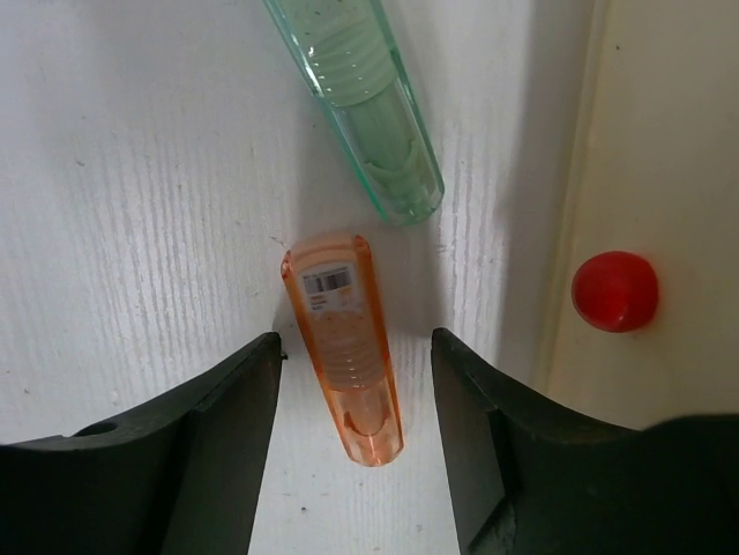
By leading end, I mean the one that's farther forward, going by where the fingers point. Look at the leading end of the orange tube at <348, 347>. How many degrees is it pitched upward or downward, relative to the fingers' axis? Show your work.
Ends: upper <322, 234>; lower <376, 467>
Axis, lower to upper (right, down, forward): (-0.18, -0.90, -0.40)
Fingers: (0.00, -0.76, 0.65)
Result: upward by 64°
